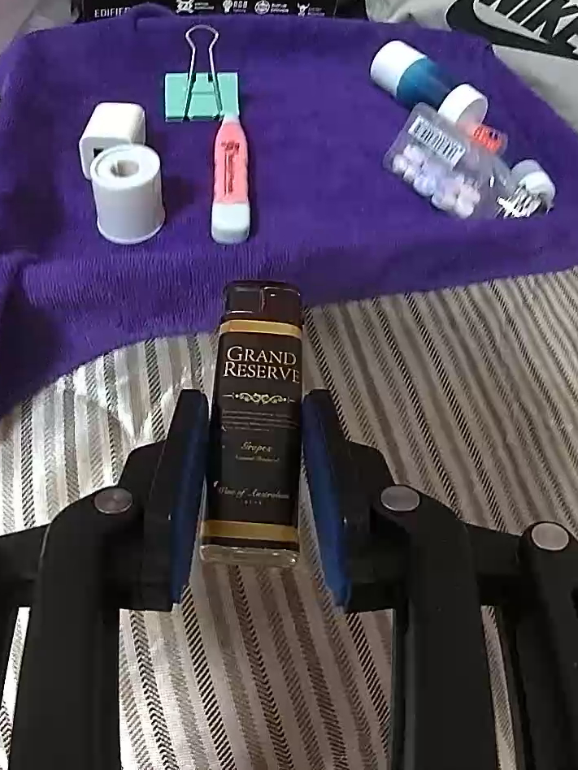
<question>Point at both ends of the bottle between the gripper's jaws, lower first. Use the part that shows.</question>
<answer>(x=245, y=565) and (x=267, y=281)</answer>
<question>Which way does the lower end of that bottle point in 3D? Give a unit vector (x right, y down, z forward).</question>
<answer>x=-0.04, y=0.91, z=-0.41</answer>
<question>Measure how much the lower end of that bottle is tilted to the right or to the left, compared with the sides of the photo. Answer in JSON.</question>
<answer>{"direction": "left", "degrees": 4}</answer>
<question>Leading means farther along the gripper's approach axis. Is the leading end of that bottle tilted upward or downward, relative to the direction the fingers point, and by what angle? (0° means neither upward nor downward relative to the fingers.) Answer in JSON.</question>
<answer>{"direction": "up", "degrees": 38}</answer>
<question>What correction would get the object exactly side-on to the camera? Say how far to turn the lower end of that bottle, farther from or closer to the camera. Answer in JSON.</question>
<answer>{"turn": "farther", "degrees": 22}</answer>
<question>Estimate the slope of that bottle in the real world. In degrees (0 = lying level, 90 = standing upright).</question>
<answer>3°</answer>
